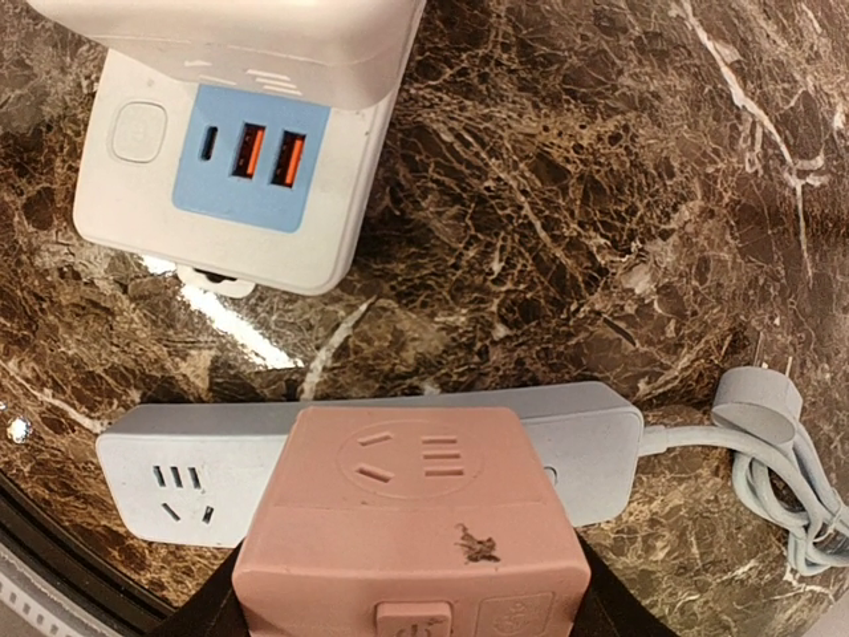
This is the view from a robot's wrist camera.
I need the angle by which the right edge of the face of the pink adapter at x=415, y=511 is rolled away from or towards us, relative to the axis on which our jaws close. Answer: 2 degrees away from us
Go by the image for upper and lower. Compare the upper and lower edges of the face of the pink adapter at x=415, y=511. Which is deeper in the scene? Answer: the upper edge
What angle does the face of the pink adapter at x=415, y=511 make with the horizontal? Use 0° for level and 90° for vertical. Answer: 87 degrees
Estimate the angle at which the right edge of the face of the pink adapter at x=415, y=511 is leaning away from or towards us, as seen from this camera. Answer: 2 degrees away from us
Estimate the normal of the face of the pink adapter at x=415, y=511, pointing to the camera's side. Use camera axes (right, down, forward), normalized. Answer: (0.03, -0.95, -0.31)
